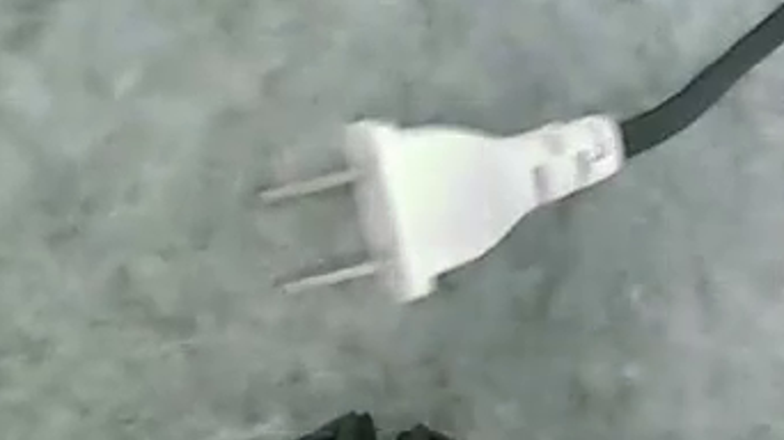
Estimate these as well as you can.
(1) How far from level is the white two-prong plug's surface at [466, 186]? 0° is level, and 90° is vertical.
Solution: 4 deg
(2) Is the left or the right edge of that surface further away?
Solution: right
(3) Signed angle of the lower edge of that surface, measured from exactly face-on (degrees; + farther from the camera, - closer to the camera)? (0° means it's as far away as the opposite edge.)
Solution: -3
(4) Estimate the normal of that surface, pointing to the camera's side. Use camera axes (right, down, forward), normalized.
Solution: x=0.46, y=-0.02, z=-0.89
